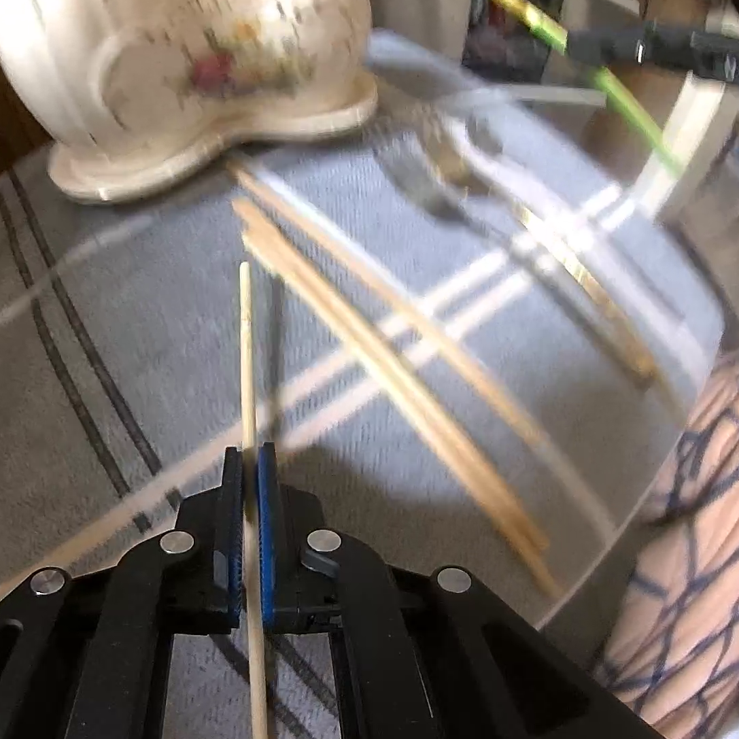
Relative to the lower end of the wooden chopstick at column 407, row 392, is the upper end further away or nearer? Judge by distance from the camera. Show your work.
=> Ends: upper column 230, row 205; lower column 562, row 591
Axis, lower to upper (right, down, forward): [-0.65, -0.73, 0.22]
Result: Further away
